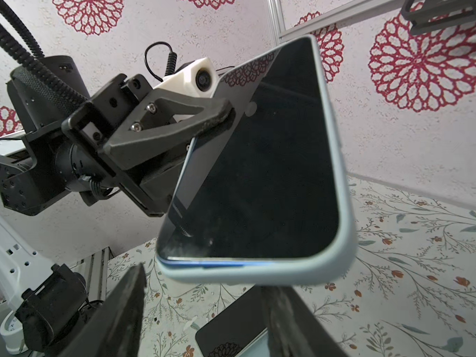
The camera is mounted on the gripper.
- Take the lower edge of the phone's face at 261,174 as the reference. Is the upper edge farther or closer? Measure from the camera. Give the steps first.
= Normal (right, down, forward): [-0.47, -0.61, -0.64]
Result: Farther.
